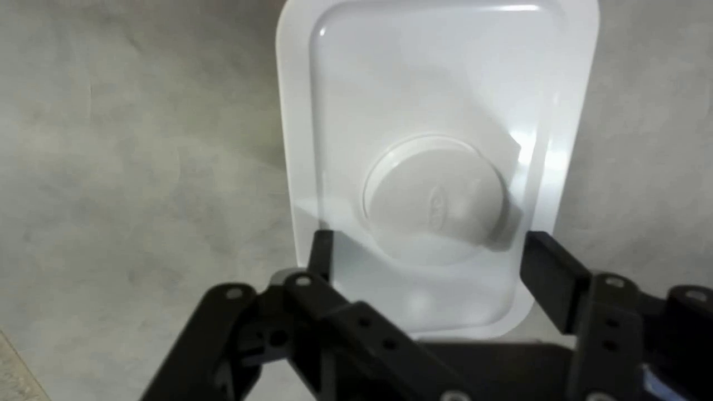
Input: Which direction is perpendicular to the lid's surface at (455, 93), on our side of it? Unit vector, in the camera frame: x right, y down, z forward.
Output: (0.05, 0.44, -0.90)
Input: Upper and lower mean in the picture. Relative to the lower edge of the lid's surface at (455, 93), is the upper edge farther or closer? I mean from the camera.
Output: Closer
